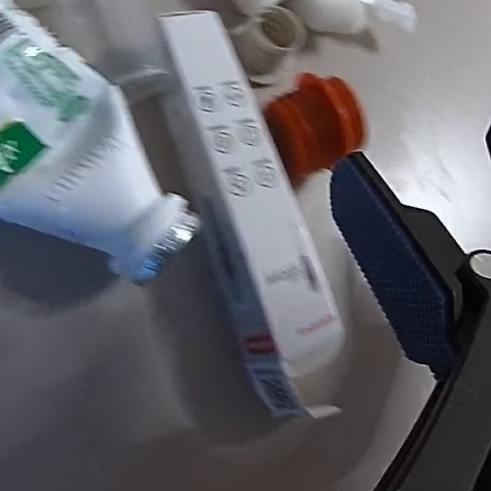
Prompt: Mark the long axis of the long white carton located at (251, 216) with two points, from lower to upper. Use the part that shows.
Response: (309, 420) and (185, 9)

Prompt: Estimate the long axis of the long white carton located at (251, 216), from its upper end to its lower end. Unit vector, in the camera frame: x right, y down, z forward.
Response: [0.29, 0.96, -0.06]

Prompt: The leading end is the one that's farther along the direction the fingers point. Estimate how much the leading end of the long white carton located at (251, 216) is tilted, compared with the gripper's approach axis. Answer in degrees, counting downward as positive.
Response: -44

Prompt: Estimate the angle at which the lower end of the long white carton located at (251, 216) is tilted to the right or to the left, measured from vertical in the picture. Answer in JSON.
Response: {"direction": "right", "degrees": 17}

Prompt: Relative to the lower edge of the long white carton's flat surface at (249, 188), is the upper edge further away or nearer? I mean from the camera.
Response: further away

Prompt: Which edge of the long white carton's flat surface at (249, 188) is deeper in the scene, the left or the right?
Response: right

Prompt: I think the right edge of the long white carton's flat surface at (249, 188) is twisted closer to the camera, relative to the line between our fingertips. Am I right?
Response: no

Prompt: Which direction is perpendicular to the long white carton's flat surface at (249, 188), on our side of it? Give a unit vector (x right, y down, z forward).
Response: [0.39, -0.20, -0.90]

